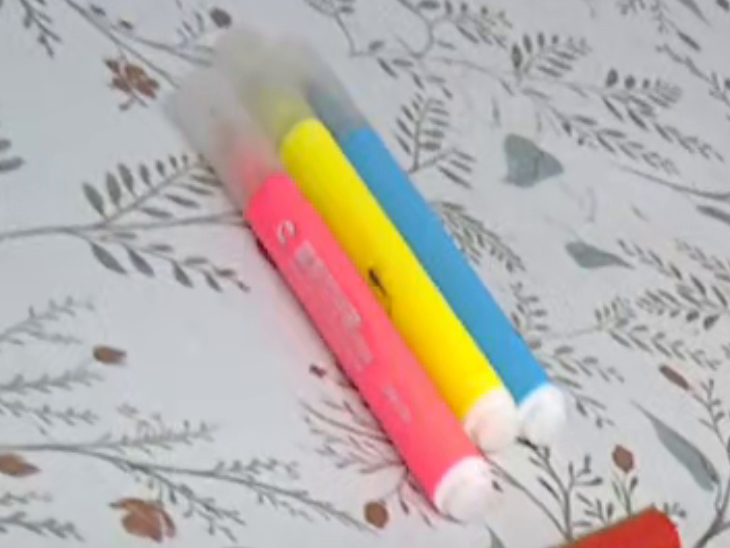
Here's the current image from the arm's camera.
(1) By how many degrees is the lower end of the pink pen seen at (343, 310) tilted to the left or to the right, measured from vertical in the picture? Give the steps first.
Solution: Ends: lower (477, 509); upper (187, 78)
Result: right by 34°
